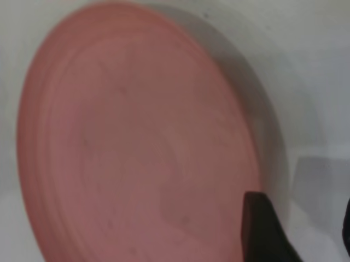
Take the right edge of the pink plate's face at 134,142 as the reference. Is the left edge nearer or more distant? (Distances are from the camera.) more distant
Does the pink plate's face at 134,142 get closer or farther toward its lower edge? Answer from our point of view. farther
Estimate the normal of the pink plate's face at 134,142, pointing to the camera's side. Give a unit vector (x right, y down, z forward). x=-0.59, y=0.10, z=-0.80
